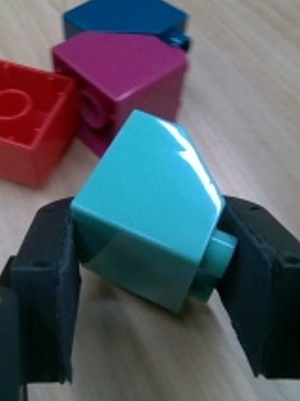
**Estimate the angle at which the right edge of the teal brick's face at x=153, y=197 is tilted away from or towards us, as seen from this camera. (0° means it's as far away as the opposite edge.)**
9 degrees away from us

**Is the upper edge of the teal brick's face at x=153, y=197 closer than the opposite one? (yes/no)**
no

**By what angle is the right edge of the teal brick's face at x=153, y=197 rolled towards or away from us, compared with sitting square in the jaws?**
2 degrees away from us

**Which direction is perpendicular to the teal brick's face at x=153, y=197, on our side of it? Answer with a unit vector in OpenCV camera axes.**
(0.13, -0.46, -0.88)

